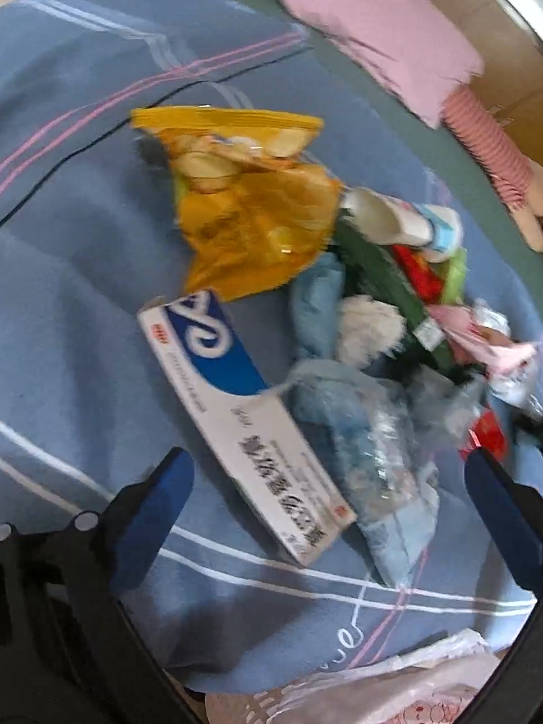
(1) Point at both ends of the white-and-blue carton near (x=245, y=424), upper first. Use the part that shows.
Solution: (x=168, y=293) and (x=333, y=546)
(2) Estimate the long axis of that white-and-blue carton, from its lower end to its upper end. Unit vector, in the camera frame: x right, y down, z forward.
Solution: x=-0.53, y=-0.85, z=0.02
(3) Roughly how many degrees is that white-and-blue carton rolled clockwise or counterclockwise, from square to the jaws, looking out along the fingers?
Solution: counterclockwise by 33 degrees
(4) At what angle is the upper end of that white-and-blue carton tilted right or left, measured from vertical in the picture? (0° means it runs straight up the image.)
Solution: left by 33 degrees
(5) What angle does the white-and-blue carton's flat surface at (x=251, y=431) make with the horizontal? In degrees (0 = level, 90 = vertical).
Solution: 3 degrees
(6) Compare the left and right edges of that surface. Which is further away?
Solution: right
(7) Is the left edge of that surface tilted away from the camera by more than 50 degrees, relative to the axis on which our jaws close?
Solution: no
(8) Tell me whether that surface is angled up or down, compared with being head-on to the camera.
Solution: up
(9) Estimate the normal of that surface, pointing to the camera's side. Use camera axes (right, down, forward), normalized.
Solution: x=0.46, y=-0.30, z=-0.83
